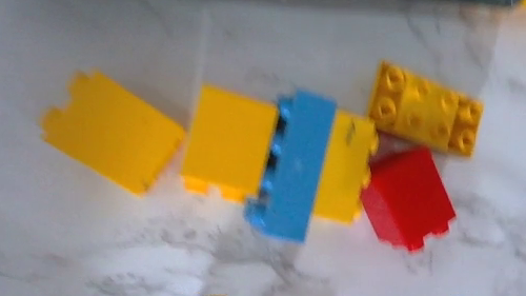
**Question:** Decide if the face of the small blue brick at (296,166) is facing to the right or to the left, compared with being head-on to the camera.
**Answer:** to the right

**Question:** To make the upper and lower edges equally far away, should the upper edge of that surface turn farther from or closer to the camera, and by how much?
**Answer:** turn it 3° closer to the camera

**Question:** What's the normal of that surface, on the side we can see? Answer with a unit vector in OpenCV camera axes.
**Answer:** (0.15, -0.09, -0.99)

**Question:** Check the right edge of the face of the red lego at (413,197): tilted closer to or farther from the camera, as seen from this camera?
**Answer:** farther from the camera

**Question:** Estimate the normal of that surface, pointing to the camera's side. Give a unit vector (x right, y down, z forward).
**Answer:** (0.17, -0.08, -0.98)

